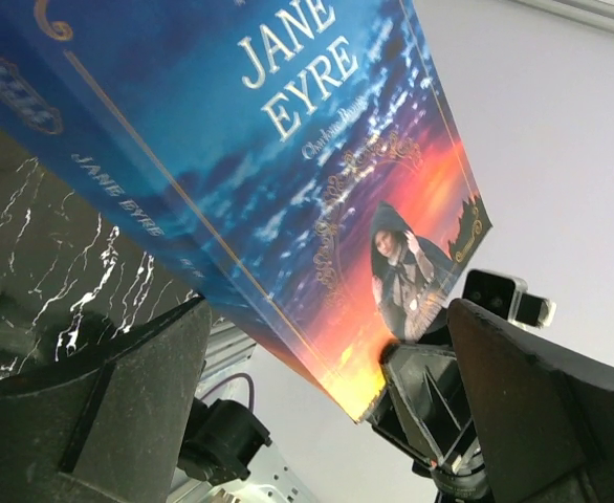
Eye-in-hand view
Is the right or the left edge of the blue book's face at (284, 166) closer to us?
left
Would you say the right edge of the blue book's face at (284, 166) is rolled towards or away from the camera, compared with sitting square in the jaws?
away
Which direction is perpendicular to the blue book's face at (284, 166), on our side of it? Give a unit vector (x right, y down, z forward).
[0.69, 0.22, -0.69]
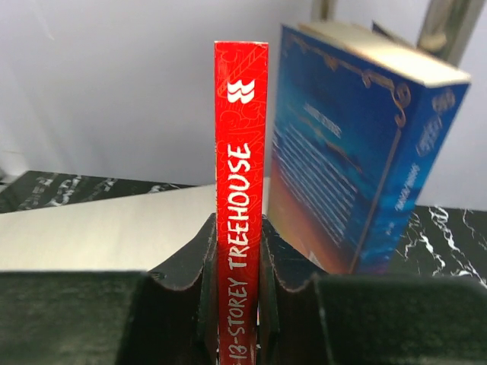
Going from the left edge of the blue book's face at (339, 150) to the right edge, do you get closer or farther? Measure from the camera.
closer
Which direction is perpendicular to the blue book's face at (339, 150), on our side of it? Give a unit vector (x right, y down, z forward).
[-0.95, 0.19, -0.26]
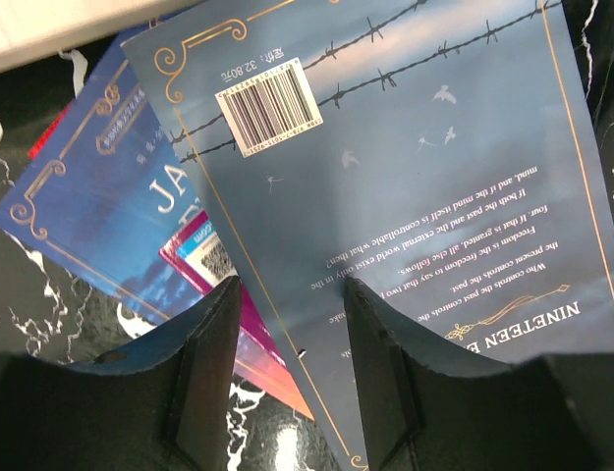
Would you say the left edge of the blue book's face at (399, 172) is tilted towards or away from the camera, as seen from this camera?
towards
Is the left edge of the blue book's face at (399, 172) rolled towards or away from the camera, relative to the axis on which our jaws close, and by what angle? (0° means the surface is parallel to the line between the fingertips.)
towards by 5 degrees
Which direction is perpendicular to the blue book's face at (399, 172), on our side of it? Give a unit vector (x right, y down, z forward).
[0.10, 0.24, -0.96]
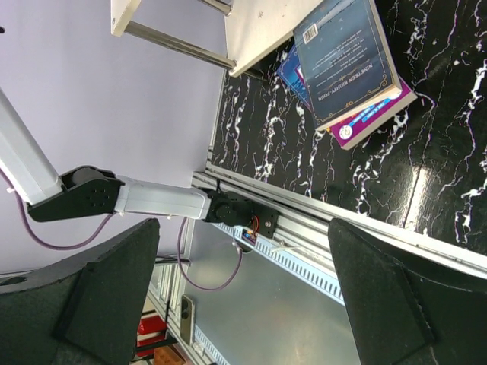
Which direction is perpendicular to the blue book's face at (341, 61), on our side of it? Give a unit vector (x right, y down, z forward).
[-0.80, -0.04, -0.60]
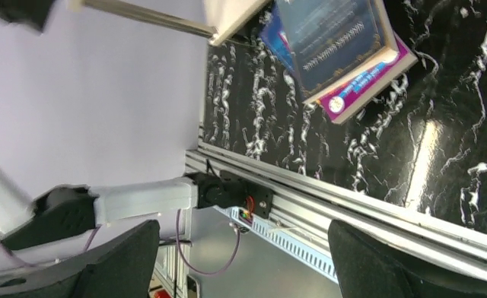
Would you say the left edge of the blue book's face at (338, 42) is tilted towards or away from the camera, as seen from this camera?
away
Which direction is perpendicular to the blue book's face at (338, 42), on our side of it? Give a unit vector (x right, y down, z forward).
[-0.82, 0.03, -0.58]
